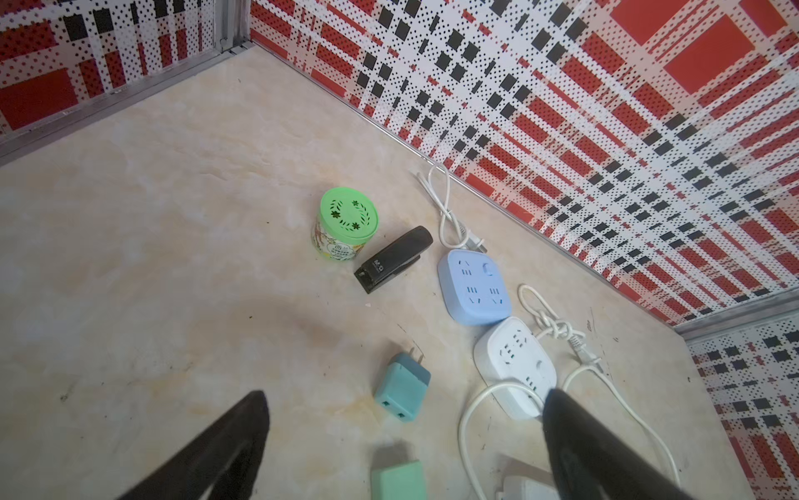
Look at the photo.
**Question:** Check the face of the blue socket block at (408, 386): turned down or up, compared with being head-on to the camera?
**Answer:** Up

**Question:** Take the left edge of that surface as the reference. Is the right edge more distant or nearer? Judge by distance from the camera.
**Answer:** More distant

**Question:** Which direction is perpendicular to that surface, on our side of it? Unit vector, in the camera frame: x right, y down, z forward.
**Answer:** [0.42, -0.48, -0.77]

